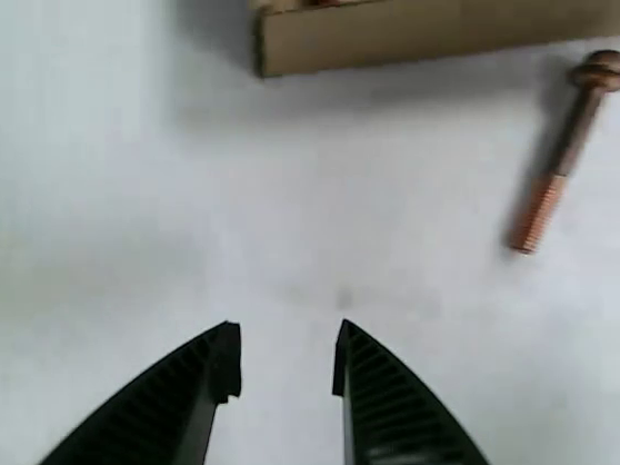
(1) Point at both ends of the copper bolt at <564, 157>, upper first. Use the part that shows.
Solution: <611, 50> and <520, 252>
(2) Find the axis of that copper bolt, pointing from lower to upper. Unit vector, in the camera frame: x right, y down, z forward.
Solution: x=0.39, y=-0.92, z=0.01
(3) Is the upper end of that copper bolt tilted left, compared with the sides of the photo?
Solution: No
